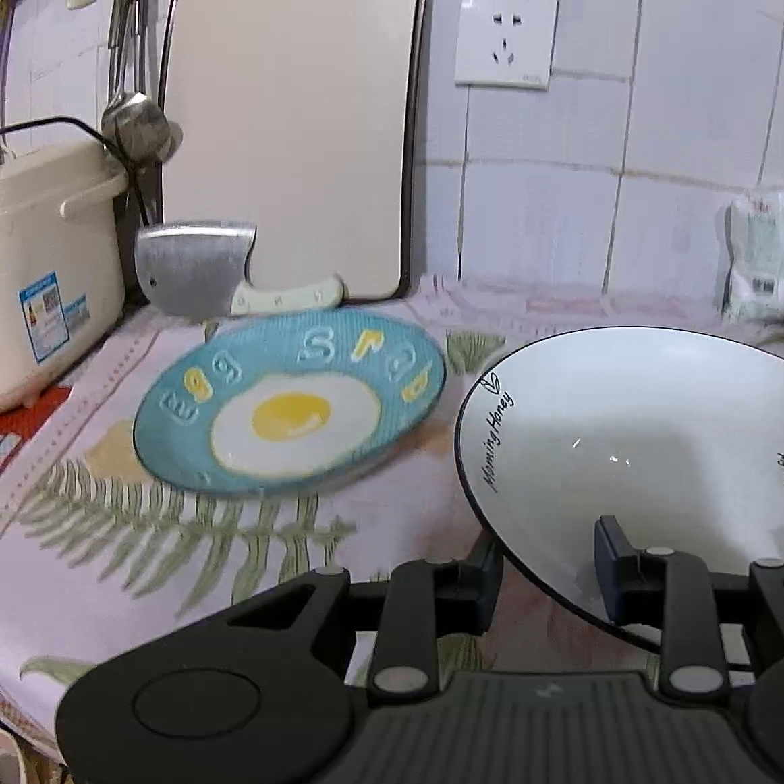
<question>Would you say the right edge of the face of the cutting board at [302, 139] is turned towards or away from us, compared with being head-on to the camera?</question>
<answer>Towards.</answer>
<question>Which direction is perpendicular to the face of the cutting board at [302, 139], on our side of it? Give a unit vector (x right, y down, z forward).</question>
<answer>[-0.18, 0.41, -0.89]</answer>
